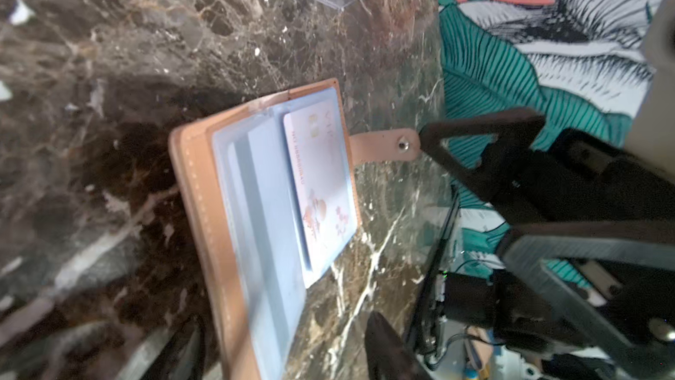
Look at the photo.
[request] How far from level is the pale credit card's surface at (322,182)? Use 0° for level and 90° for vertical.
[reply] 1°
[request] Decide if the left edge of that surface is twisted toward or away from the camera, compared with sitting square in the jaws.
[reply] toward the camera
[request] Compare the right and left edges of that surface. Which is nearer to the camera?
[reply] the left edge
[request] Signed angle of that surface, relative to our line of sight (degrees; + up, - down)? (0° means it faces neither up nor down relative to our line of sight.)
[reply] 0
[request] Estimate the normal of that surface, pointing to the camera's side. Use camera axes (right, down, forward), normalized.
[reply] [0.90, 0.01, -0.44]
